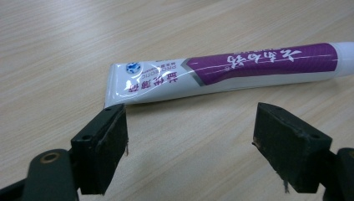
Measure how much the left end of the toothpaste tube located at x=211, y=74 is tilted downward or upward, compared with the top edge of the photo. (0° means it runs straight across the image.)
downward by 7 degrees

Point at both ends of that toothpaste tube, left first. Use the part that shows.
x=102, y=87 and x=353, y=58

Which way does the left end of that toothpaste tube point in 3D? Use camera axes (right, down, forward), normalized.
(-0.99, 0.11, 0.07)

